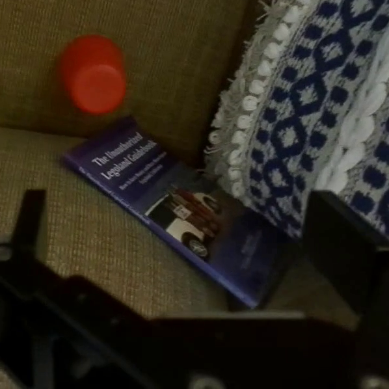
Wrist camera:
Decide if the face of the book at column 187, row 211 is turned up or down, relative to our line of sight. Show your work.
Normal (right, down, forward): (0.52, -0.72, -0.46)
Result: up
